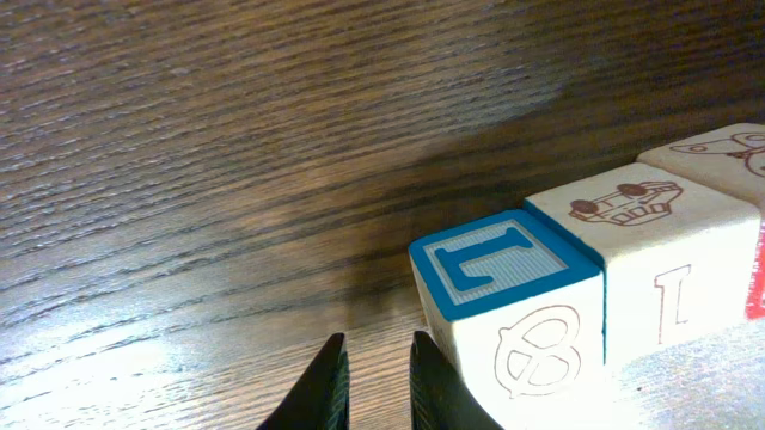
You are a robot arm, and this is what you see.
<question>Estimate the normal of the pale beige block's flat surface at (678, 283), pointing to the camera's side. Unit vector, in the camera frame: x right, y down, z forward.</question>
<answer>[0.17, 0.37, -0.91]</answer>
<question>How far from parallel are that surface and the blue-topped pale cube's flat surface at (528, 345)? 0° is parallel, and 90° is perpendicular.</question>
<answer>0°</answer>
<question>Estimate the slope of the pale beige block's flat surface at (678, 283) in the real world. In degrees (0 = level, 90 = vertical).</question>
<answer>1°</answer>
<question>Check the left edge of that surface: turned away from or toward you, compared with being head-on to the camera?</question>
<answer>Toward</answer>
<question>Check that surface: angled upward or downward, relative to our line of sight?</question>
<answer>Down</answer>
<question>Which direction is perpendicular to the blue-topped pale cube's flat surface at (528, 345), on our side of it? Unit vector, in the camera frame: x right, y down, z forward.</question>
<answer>[0.18, 0.37, -0.91]</answer>
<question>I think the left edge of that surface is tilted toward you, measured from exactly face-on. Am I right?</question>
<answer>Yep</answer>
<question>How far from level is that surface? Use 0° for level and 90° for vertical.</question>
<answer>1°</answer>
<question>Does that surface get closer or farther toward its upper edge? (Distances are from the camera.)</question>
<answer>Closer</answer>
